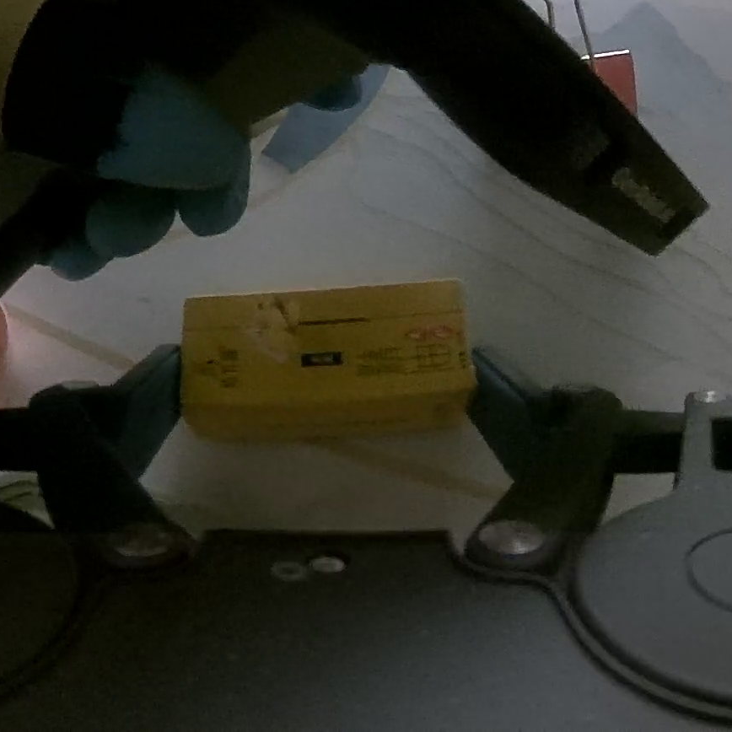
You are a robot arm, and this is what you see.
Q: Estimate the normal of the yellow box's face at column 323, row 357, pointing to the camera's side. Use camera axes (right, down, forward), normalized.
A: (-0.02, -0.34, -0.94)
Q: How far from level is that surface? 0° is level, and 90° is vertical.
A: 0°.
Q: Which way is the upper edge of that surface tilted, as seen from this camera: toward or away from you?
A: Away.
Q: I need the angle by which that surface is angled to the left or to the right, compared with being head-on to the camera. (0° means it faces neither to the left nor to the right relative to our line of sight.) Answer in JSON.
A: {"direction": "left", "degrees": 5}
